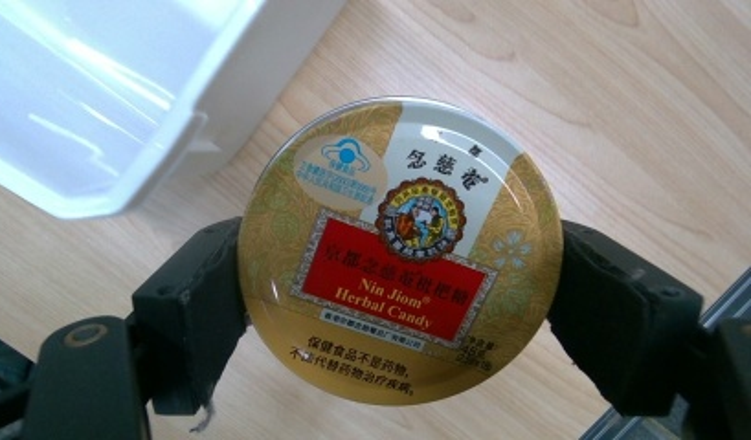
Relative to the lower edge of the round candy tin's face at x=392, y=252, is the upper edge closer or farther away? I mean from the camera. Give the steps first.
Normal (right, down, forward): (0.06, 0.25, -0.97)
Result: closer
